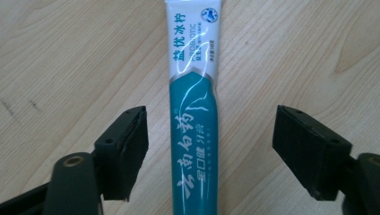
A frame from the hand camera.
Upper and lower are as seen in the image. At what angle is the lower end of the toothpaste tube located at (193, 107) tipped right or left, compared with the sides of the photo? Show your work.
Ends: lower (194, 214); upper (192, 0)
Result: 1° right
